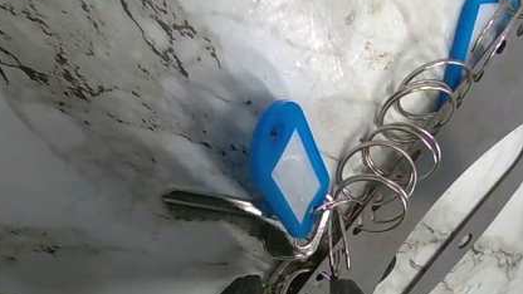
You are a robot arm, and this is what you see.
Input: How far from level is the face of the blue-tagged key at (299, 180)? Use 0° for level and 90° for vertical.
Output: 27 deg.
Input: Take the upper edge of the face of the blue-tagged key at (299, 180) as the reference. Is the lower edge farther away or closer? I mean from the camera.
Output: Farther away.
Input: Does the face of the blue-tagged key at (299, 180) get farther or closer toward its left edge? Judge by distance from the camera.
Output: Closer.
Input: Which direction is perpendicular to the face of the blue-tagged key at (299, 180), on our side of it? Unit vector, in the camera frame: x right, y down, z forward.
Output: (0.78, 0.30, -0.55)
